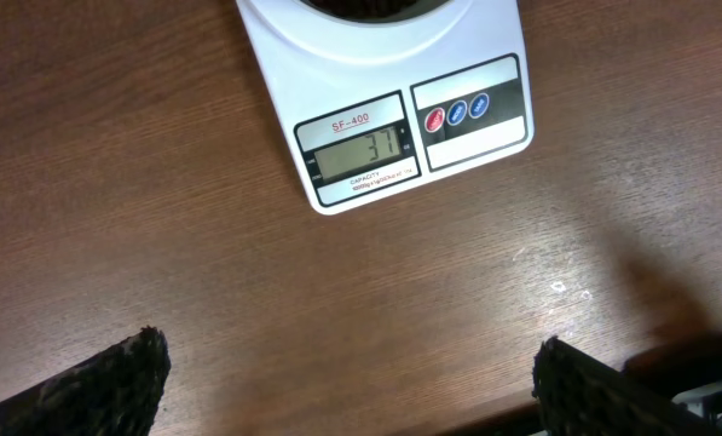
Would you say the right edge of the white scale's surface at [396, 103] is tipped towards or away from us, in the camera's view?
away
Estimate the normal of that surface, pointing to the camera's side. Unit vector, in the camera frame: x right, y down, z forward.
x=0.14, y=0.36, z=-0.92
